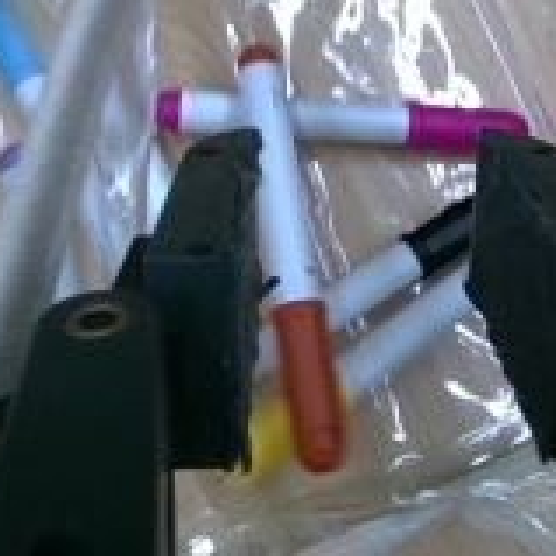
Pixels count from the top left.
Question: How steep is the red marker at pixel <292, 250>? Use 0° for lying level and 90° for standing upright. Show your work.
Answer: Ends: upper <262, 45>; lower <324, 471>
Axis, lower to upper (right, down, forward): x=-0.13, y=-0.96, z=0.25
Up: x=0.08, y=-0.09, z=-0.99
Result: 10°

